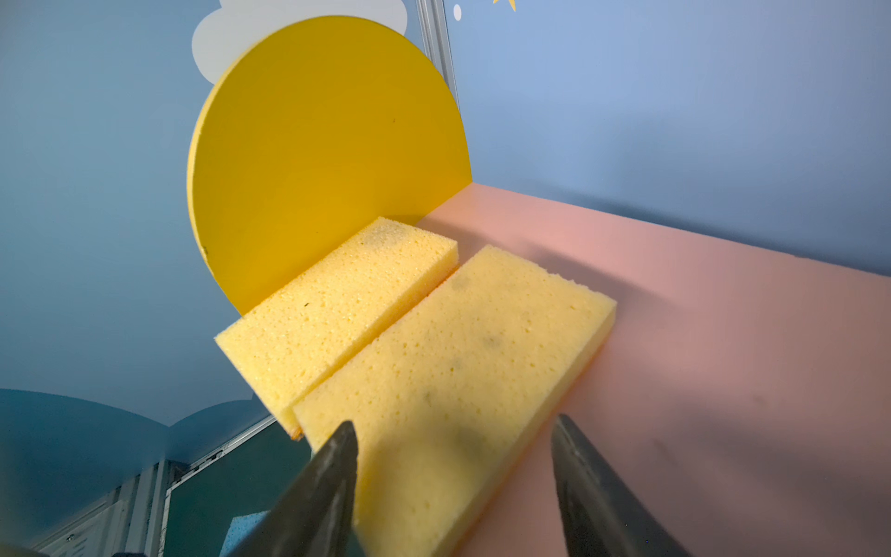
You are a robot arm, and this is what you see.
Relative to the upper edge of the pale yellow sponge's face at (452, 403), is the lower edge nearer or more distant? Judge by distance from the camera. Nearer
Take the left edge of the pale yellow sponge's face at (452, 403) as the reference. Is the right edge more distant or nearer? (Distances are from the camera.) Nearer
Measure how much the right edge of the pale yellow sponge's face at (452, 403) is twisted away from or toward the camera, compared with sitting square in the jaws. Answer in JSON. {"direction": "toward", "degrees": 11}
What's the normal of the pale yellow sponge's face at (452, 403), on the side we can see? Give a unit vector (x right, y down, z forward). x=-0.18, y=-0.71, z=-0.68
